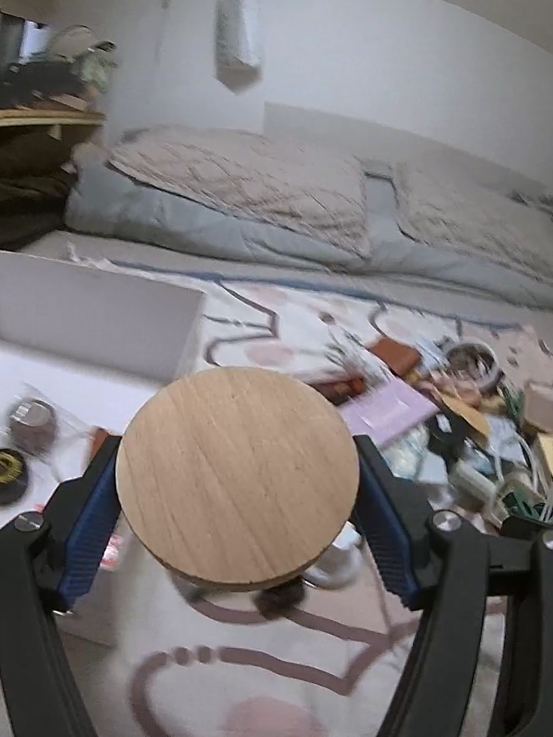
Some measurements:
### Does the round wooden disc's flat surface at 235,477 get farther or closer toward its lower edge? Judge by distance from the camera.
Closer

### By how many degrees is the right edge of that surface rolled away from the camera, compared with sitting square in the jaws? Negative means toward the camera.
-1

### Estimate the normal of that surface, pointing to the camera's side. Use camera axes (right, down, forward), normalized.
[0.07, -0.65, -0.76]

